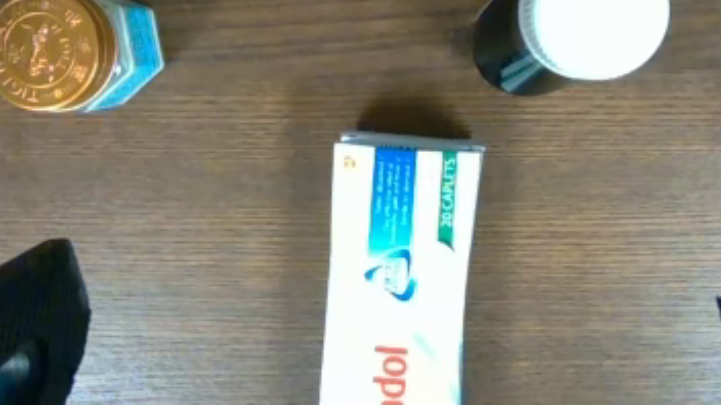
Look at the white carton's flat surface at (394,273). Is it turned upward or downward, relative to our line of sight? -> Down
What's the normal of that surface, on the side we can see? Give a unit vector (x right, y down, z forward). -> x=-0.10, y=0.22, z=-0.97
